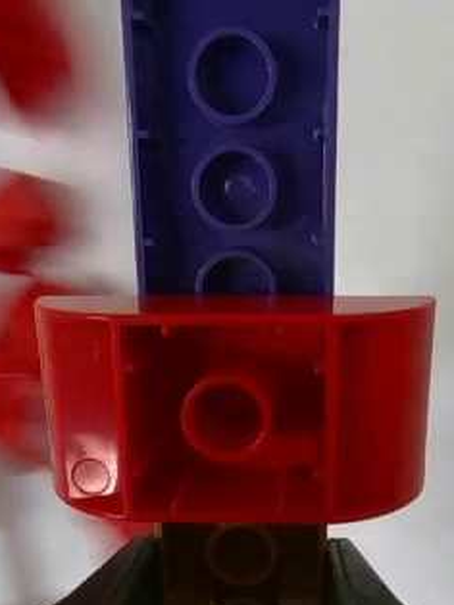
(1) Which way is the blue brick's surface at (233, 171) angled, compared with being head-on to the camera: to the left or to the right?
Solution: left
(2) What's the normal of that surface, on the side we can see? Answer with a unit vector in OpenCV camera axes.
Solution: [-0.18, 0.18, -0.97]
